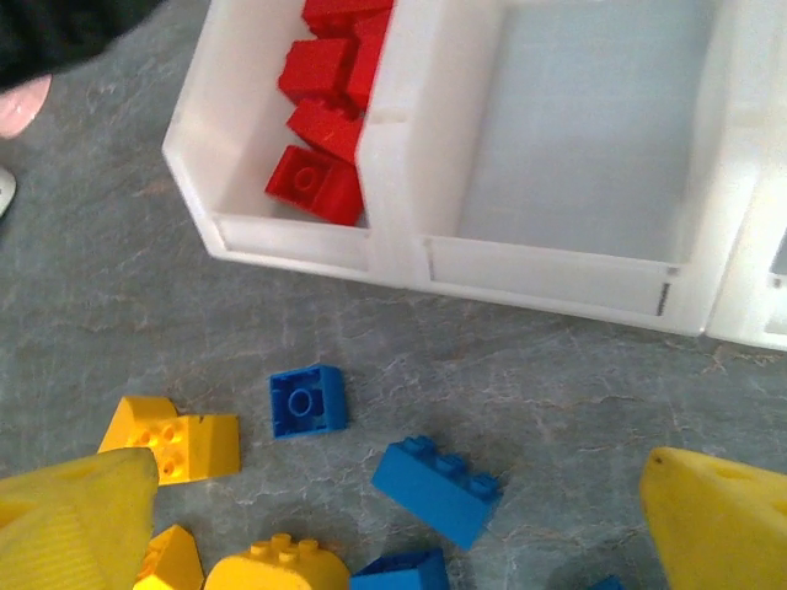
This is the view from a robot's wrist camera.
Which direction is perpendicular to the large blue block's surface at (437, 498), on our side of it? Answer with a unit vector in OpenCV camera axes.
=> [-0.39, -0.23, -0.89]
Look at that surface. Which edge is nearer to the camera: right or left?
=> Right.
